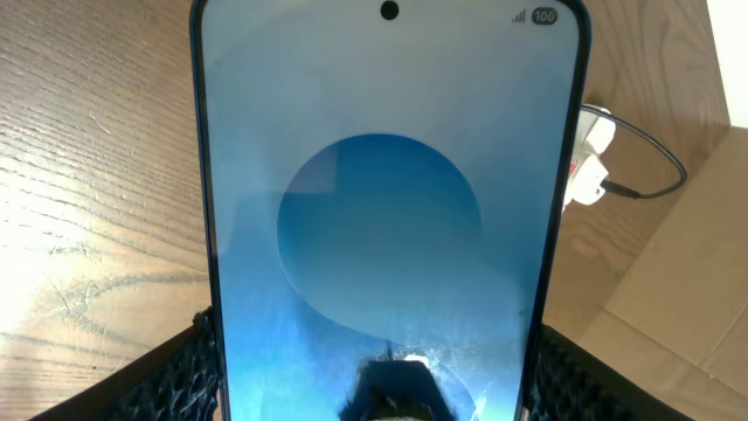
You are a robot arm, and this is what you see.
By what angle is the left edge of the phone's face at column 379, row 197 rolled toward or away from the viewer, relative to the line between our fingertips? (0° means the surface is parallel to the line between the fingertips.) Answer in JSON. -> {"direction": "away", "degrees": 1}
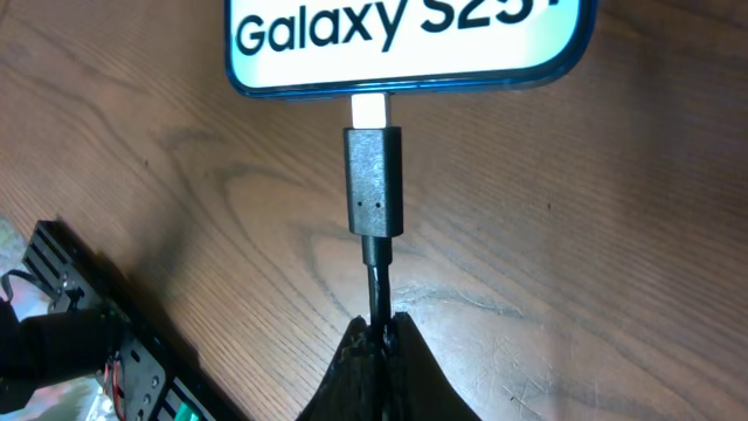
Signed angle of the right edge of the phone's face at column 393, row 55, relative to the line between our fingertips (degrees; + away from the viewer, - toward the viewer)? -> -21
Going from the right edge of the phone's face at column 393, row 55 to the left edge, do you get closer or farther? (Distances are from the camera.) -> farther
